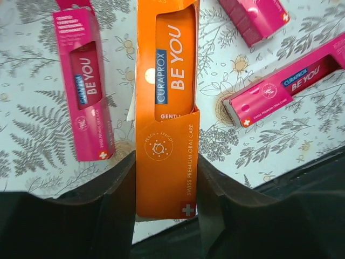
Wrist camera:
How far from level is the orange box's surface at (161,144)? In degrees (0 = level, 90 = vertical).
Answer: 5 degrees
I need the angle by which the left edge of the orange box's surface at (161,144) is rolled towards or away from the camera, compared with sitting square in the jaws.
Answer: 2 degrees towards the camera
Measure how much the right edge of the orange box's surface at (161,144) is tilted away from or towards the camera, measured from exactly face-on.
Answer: 0 degrees
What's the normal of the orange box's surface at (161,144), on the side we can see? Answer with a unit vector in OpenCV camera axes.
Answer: x=0.04, y=0.03, z=-1.00
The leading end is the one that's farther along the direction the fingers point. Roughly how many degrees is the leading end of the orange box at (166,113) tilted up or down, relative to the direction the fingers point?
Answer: 39 degrees up
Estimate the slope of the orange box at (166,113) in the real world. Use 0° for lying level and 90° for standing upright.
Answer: 8 degrees
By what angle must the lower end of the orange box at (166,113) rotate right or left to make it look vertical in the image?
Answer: 0 degrees
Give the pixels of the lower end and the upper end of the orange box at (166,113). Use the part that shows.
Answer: (165,218) and (167,0)
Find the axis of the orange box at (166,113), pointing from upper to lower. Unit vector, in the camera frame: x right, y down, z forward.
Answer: x=-0.01, y=1.00, z=-0.03
